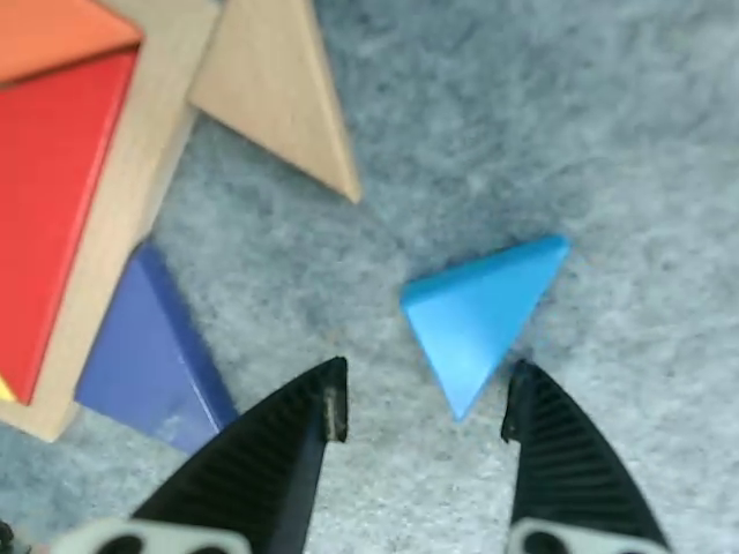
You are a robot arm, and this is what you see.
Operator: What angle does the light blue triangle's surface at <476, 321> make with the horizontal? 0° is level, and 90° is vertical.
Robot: 2 degrees
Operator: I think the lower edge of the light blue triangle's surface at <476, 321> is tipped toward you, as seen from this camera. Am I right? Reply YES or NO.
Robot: NO
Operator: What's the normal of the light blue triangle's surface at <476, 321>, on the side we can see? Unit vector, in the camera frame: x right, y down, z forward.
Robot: [-0.14, 0.43, -0.89]
